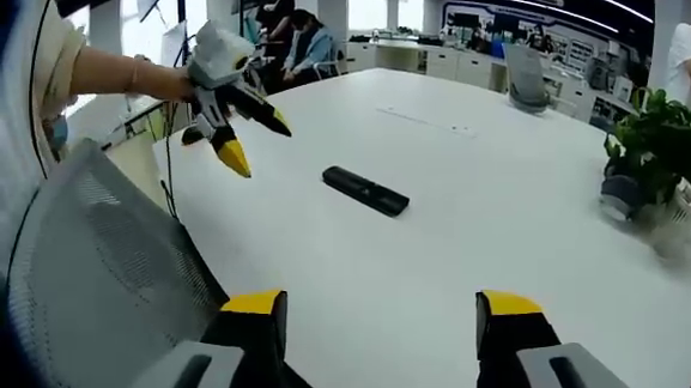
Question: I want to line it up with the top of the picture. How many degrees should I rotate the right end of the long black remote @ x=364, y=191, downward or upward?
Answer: Turn it 24° up

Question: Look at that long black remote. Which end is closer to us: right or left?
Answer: Right

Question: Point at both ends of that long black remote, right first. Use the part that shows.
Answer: x=406, y=209 and x=323, y=172

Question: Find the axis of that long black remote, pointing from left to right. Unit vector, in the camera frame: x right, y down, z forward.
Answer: x=0.75, y=0.36, z=-0.56

